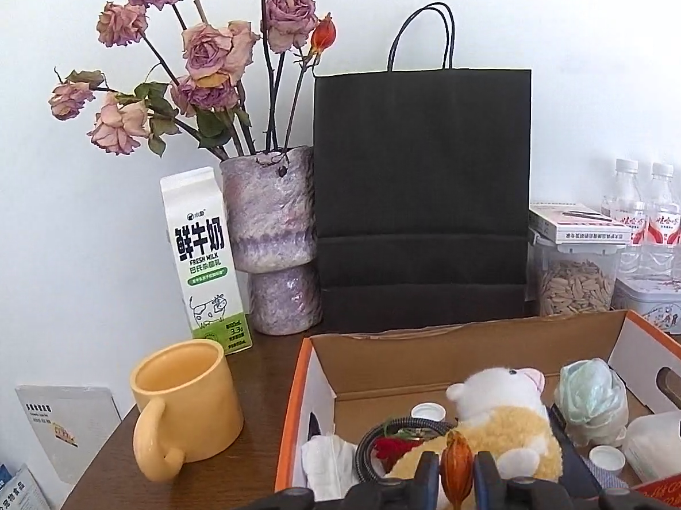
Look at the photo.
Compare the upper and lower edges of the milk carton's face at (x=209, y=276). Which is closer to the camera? Upper
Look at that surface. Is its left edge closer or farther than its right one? Closer
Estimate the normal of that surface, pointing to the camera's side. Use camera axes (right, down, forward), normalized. x=0.44, y=0.16, z=-0.89
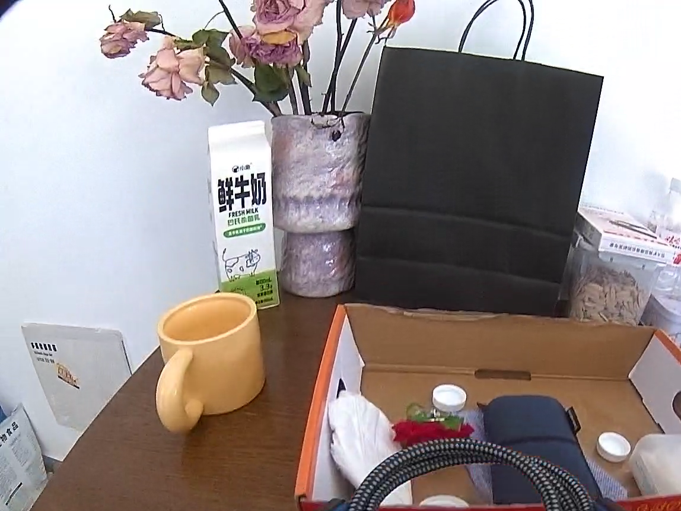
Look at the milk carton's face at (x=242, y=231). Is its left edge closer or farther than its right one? Closer
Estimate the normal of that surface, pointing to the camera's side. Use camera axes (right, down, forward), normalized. x=0.35, y=0.30, z=-0.89
